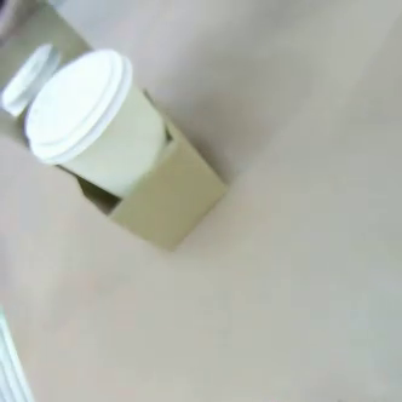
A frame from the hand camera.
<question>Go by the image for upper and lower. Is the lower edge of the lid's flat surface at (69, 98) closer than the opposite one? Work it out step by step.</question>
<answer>Normal (right, down, forward): (-0.35, -0.43, -0.84)
Result: Yes.</answer>
